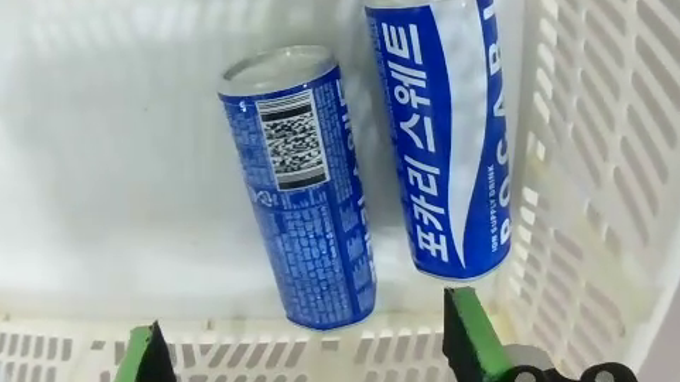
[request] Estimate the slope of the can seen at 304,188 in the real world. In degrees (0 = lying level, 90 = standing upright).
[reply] 4 deg
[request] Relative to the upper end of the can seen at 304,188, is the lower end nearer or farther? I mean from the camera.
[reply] Farther
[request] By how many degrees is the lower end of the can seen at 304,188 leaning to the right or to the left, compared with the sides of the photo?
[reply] 14 deg right
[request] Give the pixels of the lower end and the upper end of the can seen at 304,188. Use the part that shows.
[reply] 338,326 and 270,51
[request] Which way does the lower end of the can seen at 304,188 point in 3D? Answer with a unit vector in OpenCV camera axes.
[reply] x=0.19, y=0.88, z=0.44
